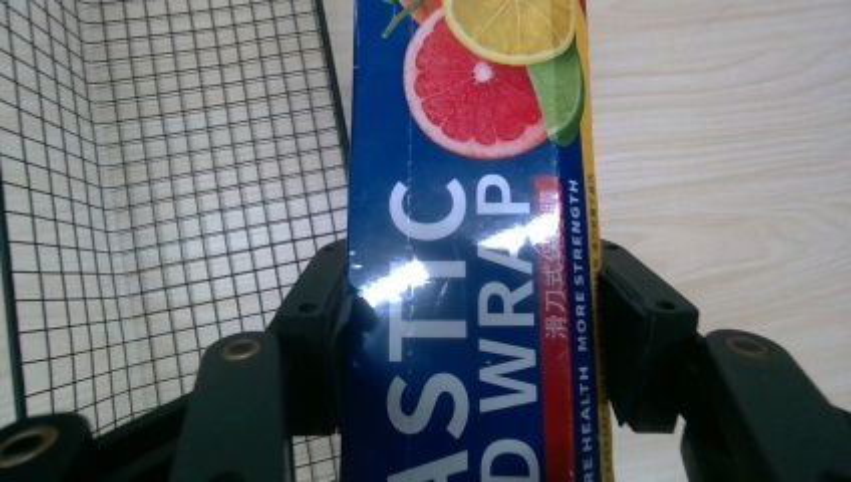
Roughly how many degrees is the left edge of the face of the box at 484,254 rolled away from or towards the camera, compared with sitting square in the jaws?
0 deg
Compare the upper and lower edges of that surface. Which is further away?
the upper edge
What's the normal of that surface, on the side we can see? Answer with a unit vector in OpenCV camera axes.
(-0.01, -0.18, -0.98)
